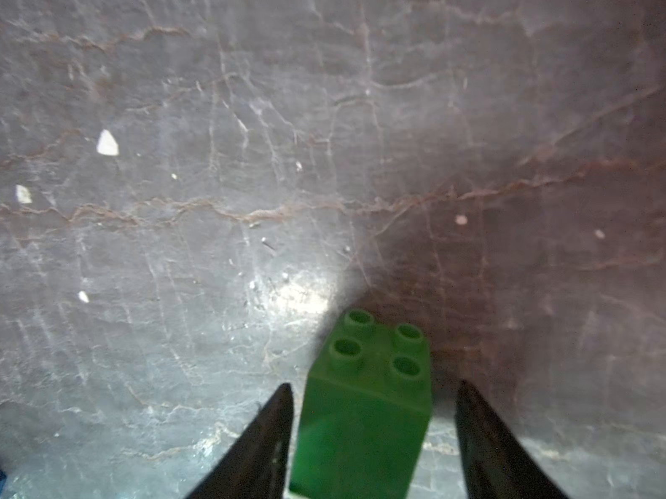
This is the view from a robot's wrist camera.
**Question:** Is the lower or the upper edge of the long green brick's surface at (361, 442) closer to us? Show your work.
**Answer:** Normal (right, down, forward): (-0.28, 0.26, -0.93)
Result: the upper edge

